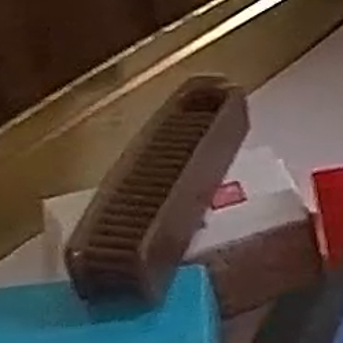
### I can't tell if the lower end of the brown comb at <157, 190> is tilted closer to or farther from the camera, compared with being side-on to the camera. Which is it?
Closer.

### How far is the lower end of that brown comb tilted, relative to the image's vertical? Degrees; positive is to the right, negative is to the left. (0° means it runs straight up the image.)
-31

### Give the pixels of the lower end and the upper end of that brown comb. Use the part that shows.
<91, 303> and <228, 80>

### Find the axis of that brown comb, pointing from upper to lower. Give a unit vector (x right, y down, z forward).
[-0.34, 0.52, -0.78]

